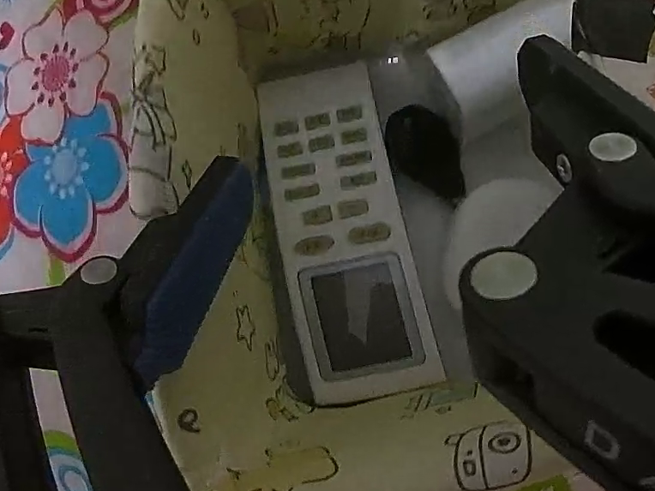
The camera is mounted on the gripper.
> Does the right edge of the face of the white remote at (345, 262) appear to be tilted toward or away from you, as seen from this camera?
Toward me
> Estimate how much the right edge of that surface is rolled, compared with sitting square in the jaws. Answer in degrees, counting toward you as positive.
0
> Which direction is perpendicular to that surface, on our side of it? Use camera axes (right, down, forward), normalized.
x=-0.17, y=-0.10, z=-0.98
